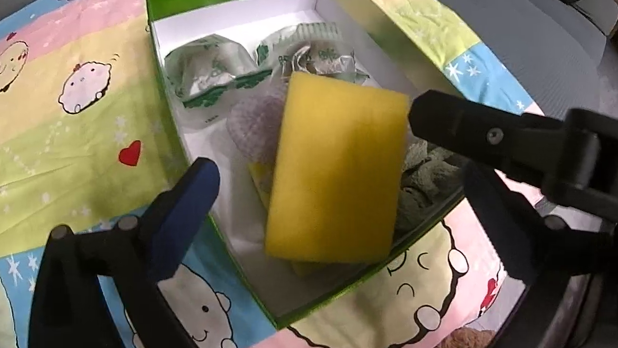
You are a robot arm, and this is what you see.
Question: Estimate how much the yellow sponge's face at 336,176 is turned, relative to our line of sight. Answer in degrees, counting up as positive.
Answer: -4

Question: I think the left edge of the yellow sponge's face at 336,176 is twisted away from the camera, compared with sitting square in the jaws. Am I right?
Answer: no

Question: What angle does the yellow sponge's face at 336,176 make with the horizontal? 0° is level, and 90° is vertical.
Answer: 29°

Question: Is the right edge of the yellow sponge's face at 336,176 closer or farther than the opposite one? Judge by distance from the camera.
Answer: farther

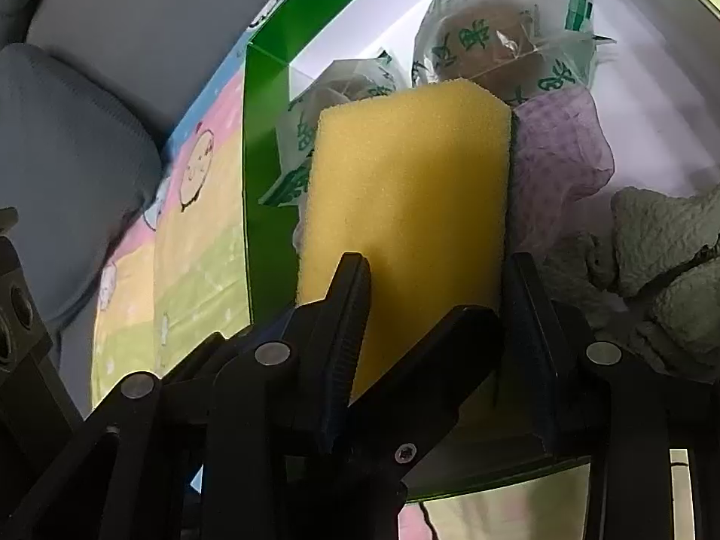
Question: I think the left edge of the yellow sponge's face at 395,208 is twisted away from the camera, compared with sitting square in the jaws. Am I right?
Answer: yes

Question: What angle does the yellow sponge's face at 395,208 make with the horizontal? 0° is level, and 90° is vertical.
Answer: 12°

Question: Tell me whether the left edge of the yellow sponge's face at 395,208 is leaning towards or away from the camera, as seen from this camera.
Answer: away

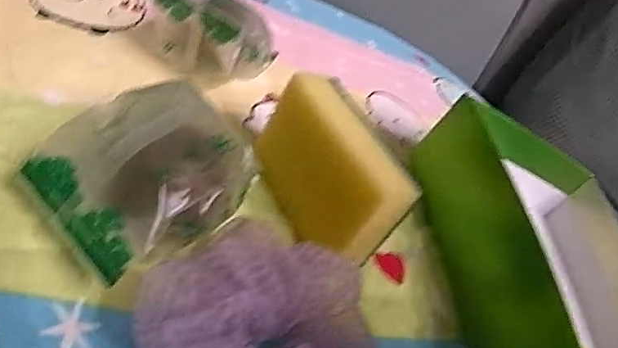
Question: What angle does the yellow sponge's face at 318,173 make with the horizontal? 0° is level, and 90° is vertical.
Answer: 90°

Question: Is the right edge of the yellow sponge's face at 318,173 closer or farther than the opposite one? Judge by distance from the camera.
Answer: closer

